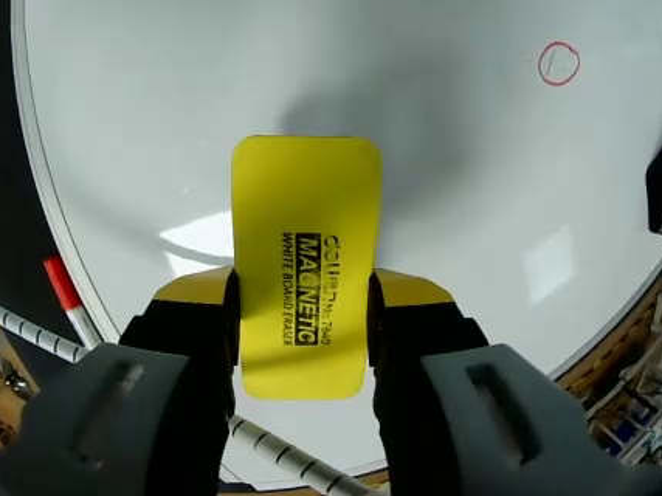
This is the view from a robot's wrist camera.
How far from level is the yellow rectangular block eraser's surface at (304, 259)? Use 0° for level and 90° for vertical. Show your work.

Normal (right, down, forward): x=0.10, y=0.27, z=-0.96
Up: x=0.09, y=0.31, z=-0.94
Result: 3°

